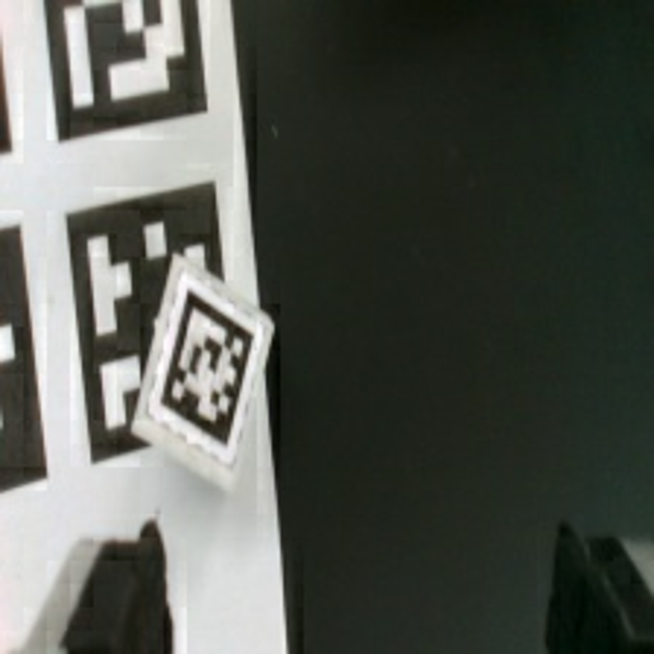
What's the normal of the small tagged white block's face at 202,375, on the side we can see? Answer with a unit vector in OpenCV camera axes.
x=0.17, y=0.03, z=-0.99
